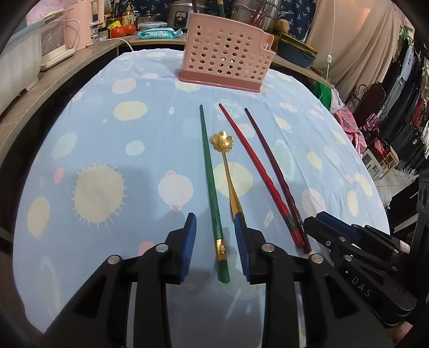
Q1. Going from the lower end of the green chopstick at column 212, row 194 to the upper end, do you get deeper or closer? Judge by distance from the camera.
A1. Deeper

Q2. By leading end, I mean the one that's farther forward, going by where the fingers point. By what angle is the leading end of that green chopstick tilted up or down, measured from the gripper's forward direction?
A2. Up by 41°

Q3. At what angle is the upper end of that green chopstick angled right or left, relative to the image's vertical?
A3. Left by 8°

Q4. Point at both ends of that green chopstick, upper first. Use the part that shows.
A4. column 200, row 105 and column 225, row 283

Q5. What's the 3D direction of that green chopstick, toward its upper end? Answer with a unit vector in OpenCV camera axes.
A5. (-0.13, -0.83, 0.54)

